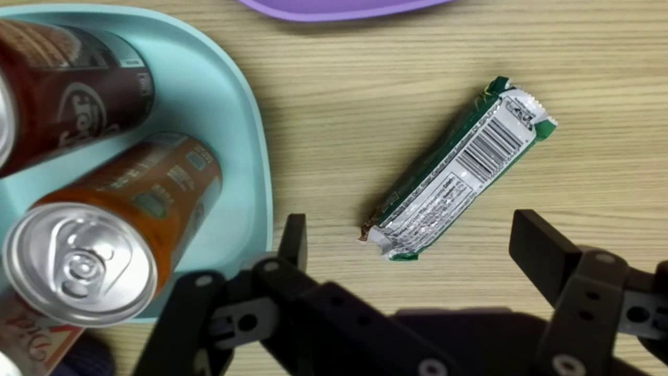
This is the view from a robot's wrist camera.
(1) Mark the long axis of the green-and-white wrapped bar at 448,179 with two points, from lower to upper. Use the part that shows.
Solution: 374,255 and 531,94
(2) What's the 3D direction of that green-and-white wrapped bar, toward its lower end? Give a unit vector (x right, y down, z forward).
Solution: (-0.62, 0.72, 0.29)
